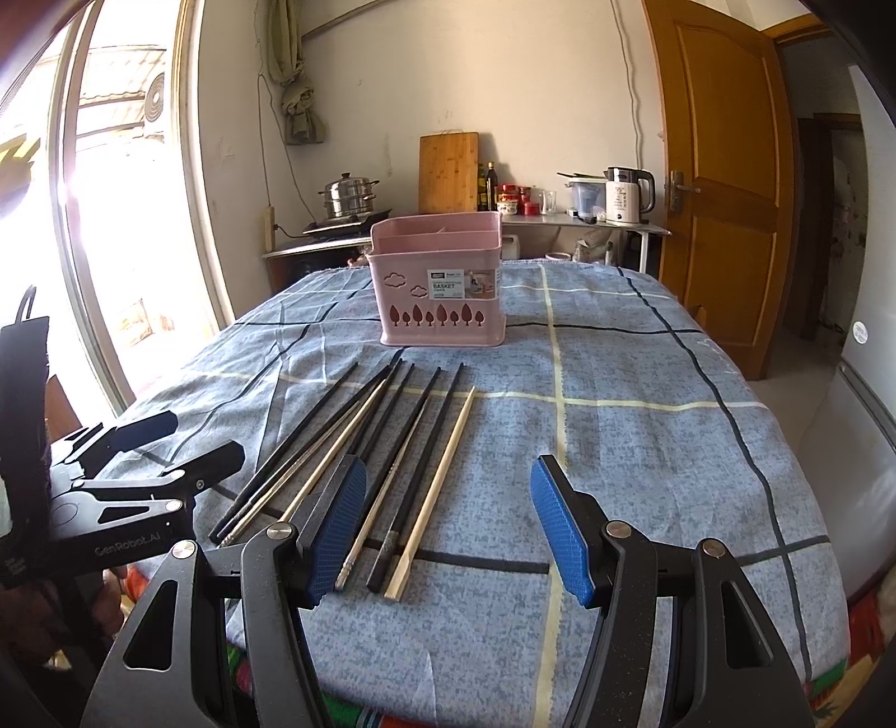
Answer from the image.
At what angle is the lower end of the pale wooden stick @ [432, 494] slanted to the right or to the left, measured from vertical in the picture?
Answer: Left by 22°
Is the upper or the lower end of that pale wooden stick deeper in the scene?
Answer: Upper
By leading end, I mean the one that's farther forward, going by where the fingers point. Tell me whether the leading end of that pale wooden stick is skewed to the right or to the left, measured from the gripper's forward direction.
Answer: Right
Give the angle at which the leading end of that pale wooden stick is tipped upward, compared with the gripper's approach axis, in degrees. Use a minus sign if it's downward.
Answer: 19
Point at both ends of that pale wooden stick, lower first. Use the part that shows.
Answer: [389, 600] and [474, 386]
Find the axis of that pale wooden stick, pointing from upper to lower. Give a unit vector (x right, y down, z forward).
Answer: (-0.27, 0.51, -0.82)
